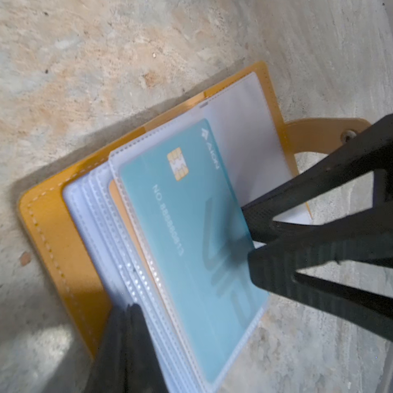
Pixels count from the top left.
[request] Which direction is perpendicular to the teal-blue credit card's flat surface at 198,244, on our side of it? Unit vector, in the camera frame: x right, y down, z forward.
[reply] x=0.74, y=-0.04, z=-0.67
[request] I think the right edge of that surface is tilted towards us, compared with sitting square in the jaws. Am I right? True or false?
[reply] False.
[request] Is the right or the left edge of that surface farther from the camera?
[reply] Right.
